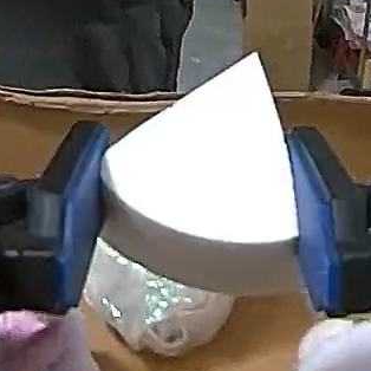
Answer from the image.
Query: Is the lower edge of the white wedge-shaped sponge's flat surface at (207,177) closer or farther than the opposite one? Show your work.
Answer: Normal (right, down, forward): [-0.02, -0.69, -0.72]
Result: closer
